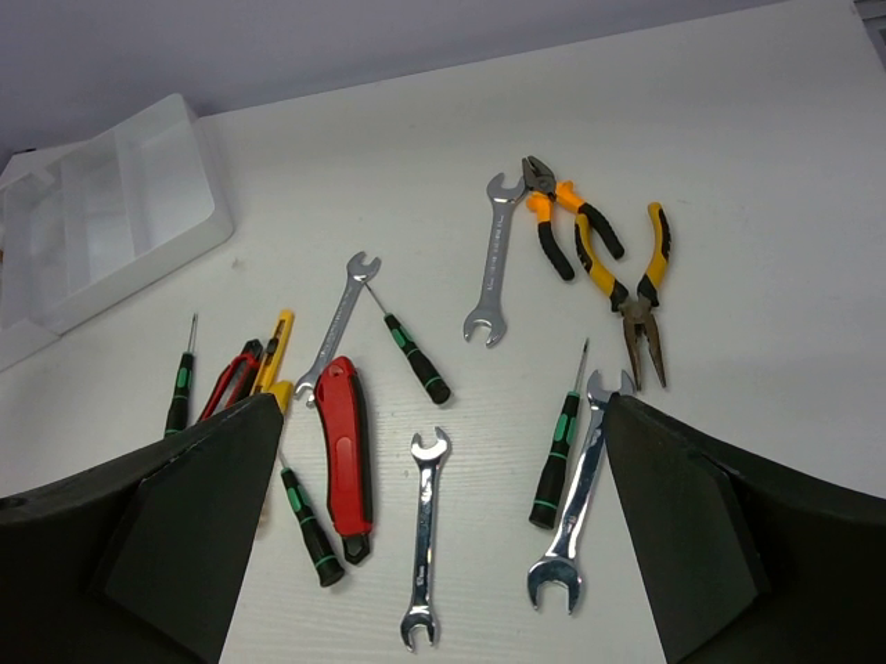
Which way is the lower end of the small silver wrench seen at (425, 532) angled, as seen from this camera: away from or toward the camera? Toward the camera.
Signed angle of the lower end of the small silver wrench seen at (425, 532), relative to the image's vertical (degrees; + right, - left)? -3
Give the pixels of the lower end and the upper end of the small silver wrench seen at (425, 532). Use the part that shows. (419, 651) and (431, 427)
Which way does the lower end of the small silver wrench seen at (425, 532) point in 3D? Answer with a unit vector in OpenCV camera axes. x=-0.05, y=0.87, z=-0.48
